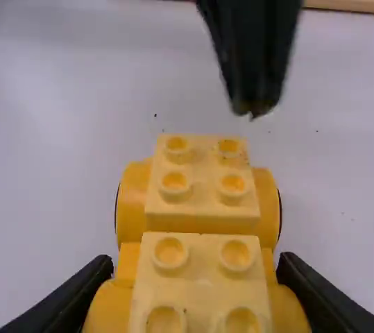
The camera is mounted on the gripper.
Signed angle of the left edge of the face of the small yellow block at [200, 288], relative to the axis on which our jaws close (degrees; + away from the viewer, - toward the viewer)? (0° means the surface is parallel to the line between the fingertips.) -3
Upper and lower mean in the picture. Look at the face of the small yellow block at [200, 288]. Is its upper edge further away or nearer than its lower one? further away
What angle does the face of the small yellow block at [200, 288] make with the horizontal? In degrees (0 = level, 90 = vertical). 3 degrees
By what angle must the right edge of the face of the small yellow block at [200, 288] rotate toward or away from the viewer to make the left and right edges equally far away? turn it 3 degrees toward the viewer
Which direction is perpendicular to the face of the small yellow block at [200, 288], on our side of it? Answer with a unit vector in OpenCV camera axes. x=0.01, y=-0.71, z=-0.71
